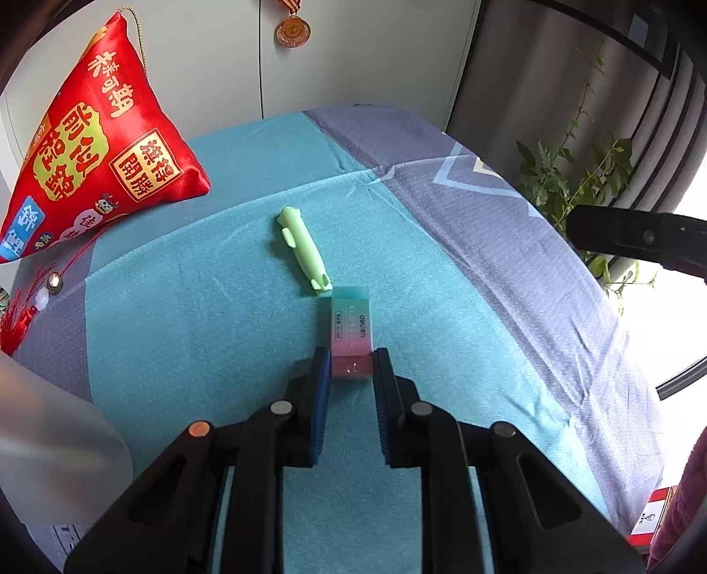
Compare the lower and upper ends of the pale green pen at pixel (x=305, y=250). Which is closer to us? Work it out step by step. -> Ends: upper (x=283, y=207); lower (x=327, y=293)
Axis, lower to upper (right, down, forward): (-0.47, -0.80, 0.39)
Result: the lower end
